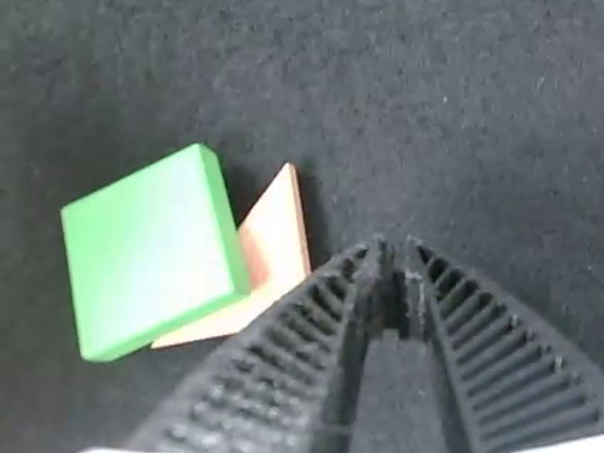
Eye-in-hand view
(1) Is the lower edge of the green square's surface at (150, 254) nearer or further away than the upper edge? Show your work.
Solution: Normal (right, down, forward): [-0.41, -0.21, -0.89]
Result: Nearer
